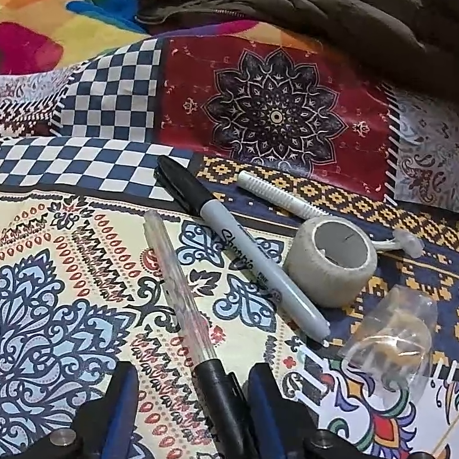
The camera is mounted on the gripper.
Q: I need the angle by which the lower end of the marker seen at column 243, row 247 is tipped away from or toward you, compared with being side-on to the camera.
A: 29 degrees toward
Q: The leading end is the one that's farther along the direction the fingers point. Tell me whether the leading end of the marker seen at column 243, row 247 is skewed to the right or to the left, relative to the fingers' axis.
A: Left
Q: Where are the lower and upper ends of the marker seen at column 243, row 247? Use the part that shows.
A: column 326, row 338 and column 157, row 159
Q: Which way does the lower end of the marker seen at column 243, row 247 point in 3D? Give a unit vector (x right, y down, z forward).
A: x=0.60, y=0.63, z=-0.49
